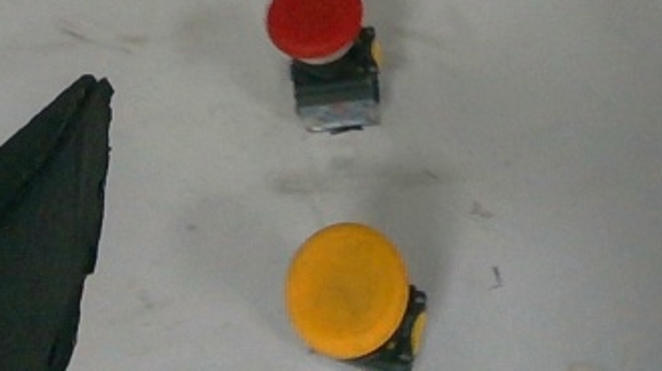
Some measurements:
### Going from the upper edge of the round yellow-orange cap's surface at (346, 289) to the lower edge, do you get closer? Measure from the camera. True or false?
True.

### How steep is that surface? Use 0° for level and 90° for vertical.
4 degrees.

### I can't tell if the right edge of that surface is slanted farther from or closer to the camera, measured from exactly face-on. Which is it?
Closer to the camera.

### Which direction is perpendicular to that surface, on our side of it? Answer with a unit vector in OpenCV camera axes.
(-0.20, -0.39, -0.90)

